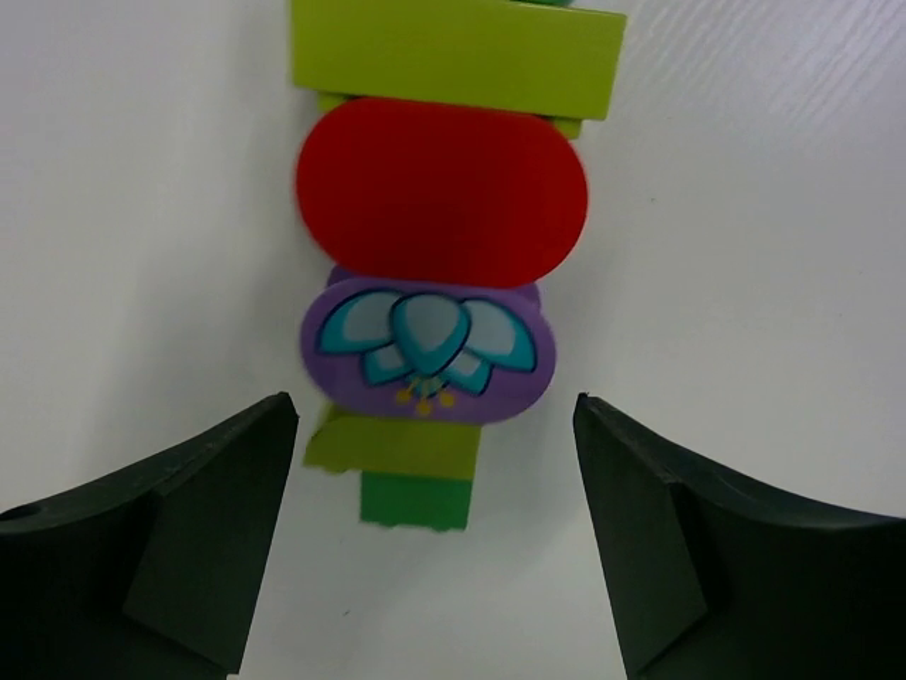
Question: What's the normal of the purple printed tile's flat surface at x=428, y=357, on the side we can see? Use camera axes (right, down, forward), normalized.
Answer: (-0.02, 0.45, -0.89)

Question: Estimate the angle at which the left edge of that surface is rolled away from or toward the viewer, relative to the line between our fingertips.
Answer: Away from the viewer by 1 degree.

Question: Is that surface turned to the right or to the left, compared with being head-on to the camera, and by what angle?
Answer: To the left by 4 degrees.

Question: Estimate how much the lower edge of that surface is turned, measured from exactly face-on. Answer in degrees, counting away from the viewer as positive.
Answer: 29

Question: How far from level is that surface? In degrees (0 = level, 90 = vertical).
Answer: 1 degree.

